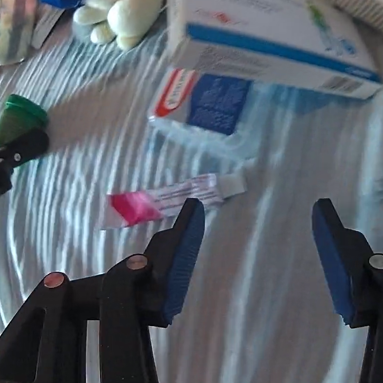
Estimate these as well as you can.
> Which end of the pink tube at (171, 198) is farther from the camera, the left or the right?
Left
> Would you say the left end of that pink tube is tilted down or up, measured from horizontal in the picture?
Down
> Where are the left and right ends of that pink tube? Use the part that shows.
(99, 218) and (244, 177)
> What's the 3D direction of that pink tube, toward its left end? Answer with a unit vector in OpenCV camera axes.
(-0.92, 0.28, 0.28)
